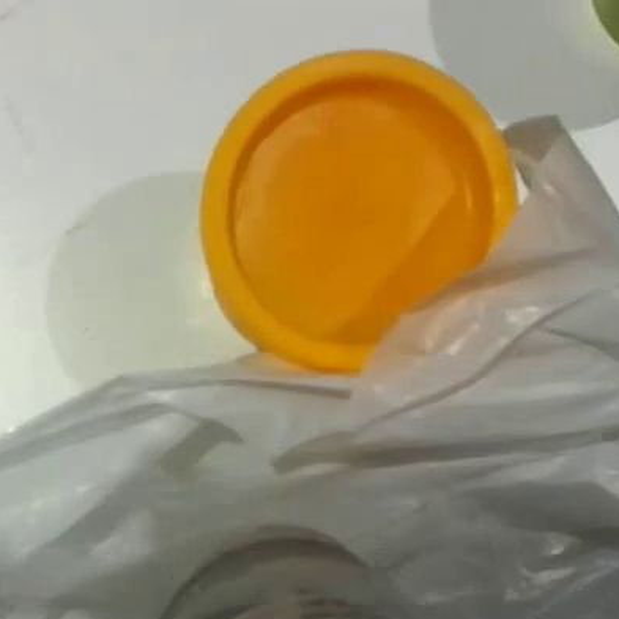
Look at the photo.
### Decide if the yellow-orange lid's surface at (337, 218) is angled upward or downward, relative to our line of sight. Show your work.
Normal (right, down, forward): (0.13, -0.09, -0.99)
Result: Up.

